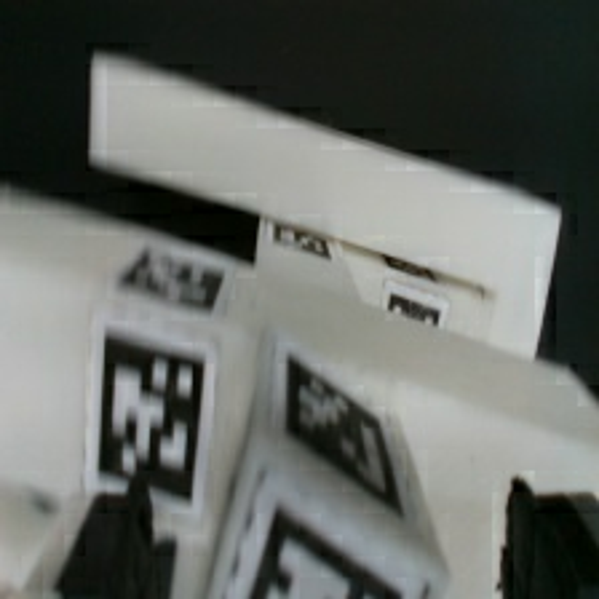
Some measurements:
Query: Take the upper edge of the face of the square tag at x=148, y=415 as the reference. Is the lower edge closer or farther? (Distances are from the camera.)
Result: farther
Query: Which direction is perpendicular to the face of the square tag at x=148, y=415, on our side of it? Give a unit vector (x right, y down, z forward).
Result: (0.03, 0.28, -0.96)
